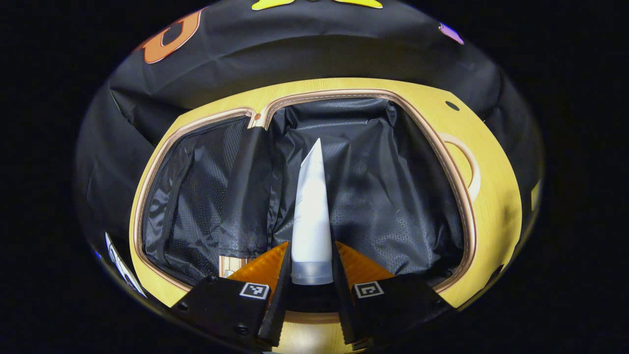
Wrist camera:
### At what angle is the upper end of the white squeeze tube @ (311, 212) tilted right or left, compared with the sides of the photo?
0°

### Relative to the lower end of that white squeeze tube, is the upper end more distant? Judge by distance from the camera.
yes

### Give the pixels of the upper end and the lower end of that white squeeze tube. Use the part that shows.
(312, 138) and (311, 284)

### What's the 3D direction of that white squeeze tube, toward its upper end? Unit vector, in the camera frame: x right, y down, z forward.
(-0.01, -0.75, 0.66)

